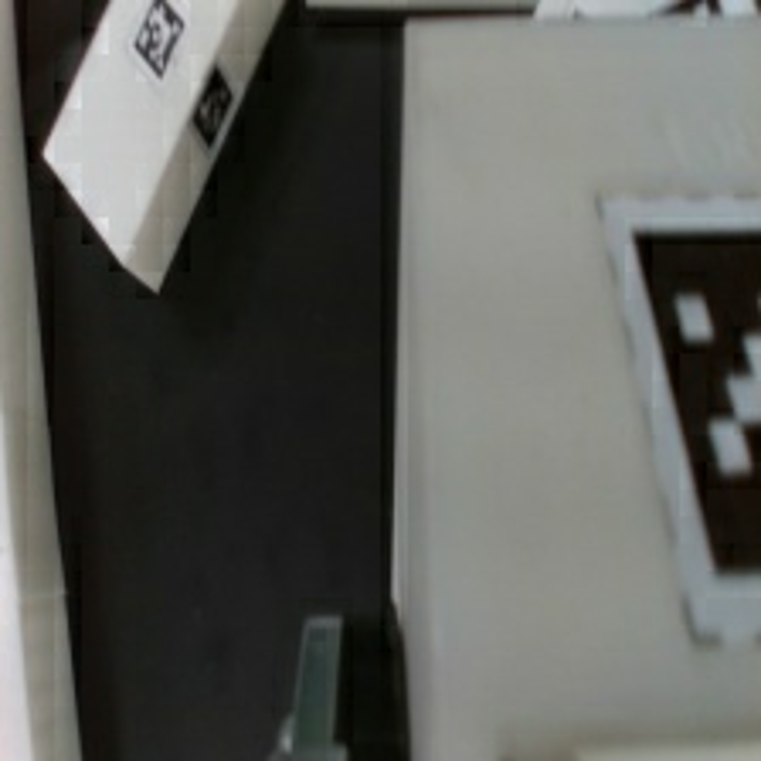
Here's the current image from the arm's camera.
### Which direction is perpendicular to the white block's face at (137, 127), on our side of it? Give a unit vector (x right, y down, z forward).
x=-0.11, y=-0.13, z=-0.99

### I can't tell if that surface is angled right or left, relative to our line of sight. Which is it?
left

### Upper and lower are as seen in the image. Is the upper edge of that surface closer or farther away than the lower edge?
farther away

